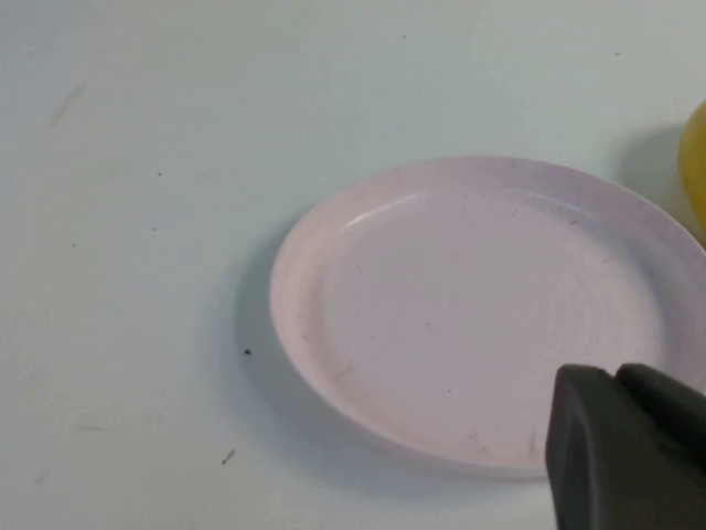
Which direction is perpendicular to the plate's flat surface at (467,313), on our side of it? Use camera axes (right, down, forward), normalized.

[-0.06, -0.72, -0.69]

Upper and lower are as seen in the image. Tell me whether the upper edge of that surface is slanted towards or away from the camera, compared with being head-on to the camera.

away

